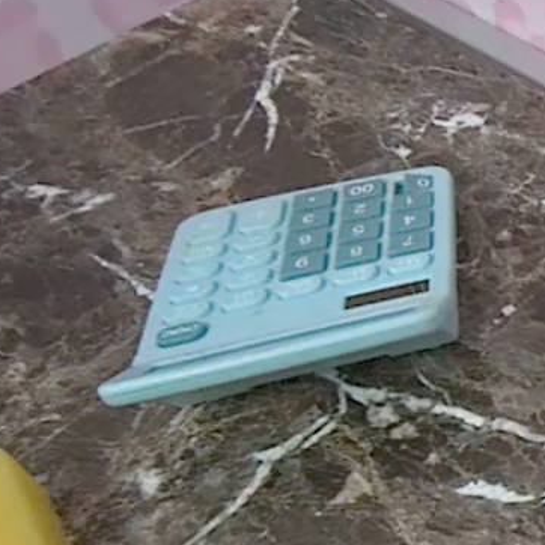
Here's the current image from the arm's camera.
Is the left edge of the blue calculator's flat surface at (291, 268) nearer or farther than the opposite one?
farther
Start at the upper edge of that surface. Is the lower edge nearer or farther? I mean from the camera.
nearer
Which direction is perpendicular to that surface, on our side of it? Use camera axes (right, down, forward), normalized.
(-0.38, -0.78, -0.49)
